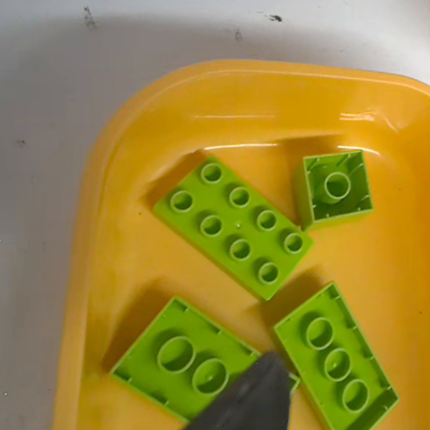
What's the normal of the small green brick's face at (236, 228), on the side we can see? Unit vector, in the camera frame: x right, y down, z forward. (0.09, -0.19, -0.98)
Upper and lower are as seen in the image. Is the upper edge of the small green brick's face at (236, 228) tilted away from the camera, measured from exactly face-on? Yep
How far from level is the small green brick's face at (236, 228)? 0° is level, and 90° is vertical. 2 deg
